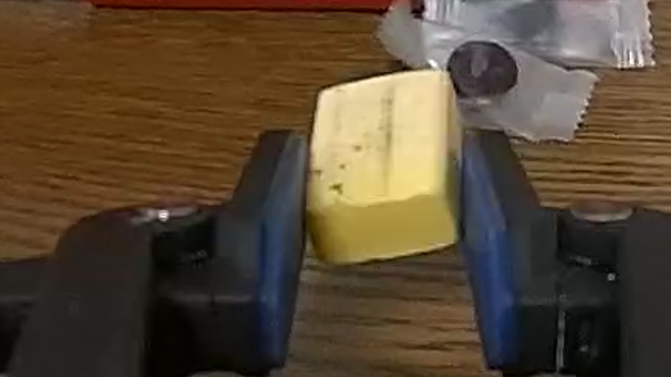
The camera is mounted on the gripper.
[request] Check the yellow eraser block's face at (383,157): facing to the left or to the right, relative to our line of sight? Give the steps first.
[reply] Normal (right, down, forward): (-0.20, -0.75, -0.63)
Result: to the left
